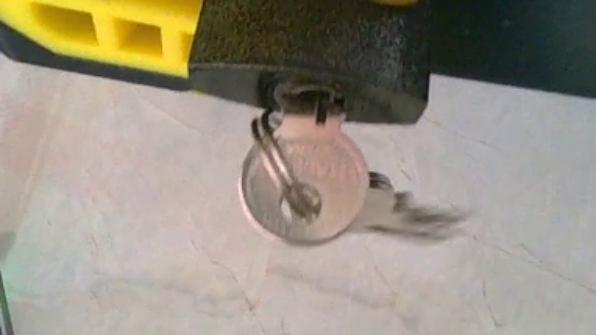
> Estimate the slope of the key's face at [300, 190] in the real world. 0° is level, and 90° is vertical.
45°
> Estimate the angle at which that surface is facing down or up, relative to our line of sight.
down by 10°
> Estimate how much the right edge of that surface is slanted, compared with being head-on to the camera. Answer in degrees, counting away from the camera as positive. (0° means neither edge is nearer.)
-5
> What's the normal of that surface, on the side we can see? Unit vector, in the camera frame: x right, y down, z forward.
(-0.09, 0.13, -0.99)
